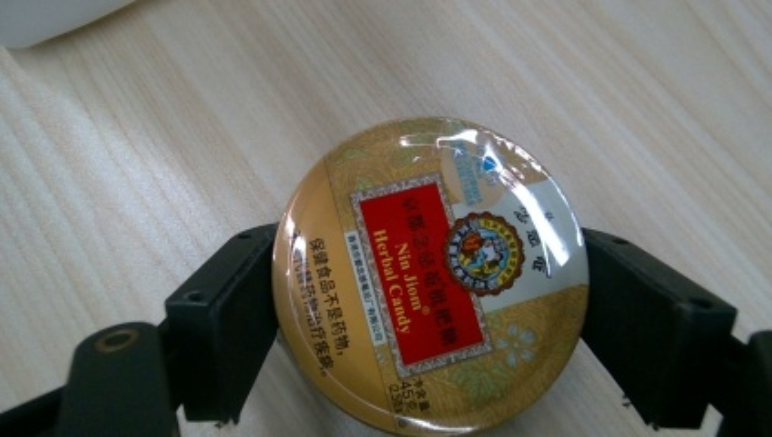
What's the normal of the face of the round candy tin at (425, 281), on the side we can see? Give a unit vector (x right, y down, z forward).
x=0.05, y=-0.16, z=-0.99

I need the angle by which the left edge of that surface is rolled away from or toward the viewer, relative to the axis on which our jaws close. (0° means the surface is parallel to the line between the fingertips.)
Toward by 2°.

